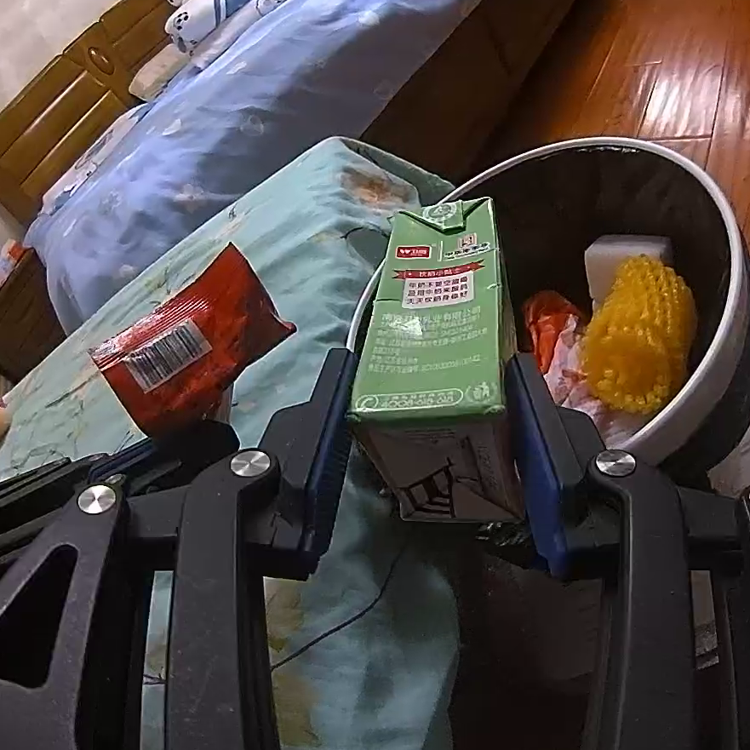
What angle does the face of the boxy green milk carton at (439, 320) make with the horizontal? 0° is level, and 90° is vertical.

23°

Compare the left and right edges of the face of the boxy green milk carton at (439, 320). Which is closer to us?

right

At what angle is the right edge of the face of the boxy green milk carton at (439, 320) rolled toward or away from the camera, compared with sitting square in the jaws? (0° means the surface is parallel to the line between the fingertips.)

toward by 10°

